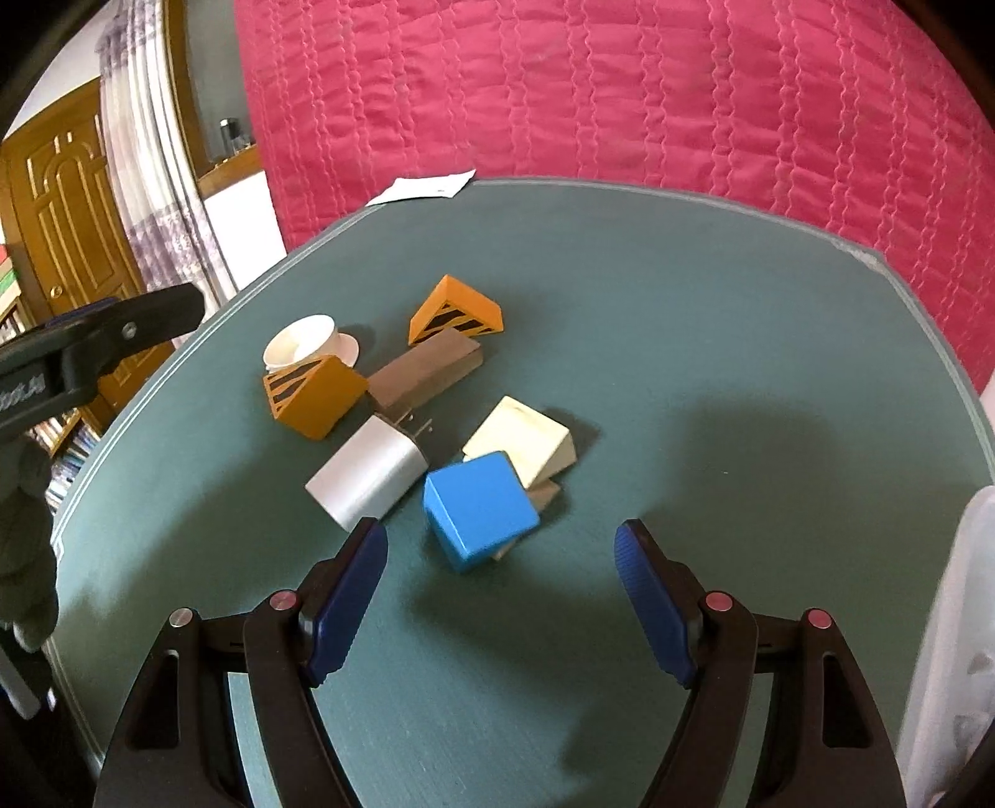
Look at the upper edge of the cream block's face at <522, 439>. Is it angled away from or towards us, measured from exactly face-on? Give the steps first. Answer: Normal (right, down, forward): x=-0.28, y=-0.51, z=-0.81
Result: away from us
